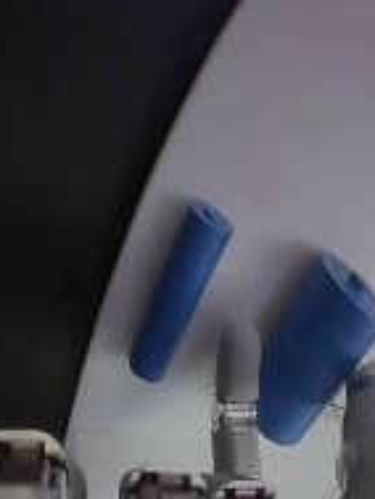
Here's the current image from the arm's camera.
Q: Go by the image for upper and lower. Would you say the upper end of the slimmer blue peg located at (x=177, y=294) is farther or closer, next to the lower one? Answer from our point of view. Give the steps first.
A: Ends: upper (x=216, y=211); lower (x=141, y=379)
Axis, lower to upper (right, down, forward): [0.46, -0.81, -0.36]
Result: Closer.
